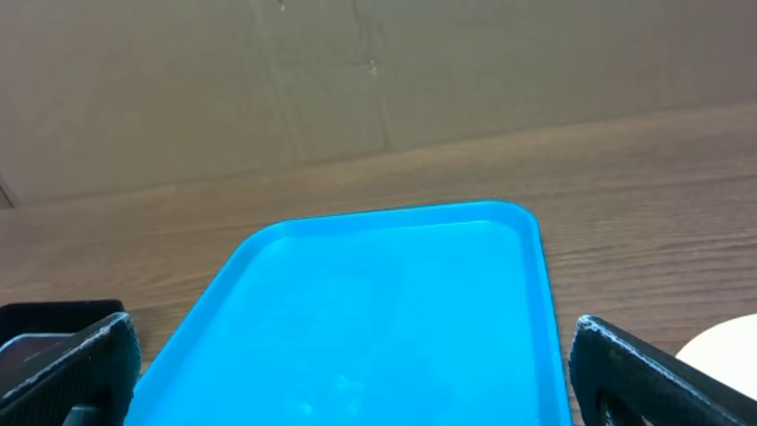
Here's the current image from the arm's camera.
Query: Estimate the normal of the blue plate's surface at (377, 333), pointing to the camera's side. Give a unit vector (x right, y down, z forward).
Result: (-0.24, -0.83, -0.50)
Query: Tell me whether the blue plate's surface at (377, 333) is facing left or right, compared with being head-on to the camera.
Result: left
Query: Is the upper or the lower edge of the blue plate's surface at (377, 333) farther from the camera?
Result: upper
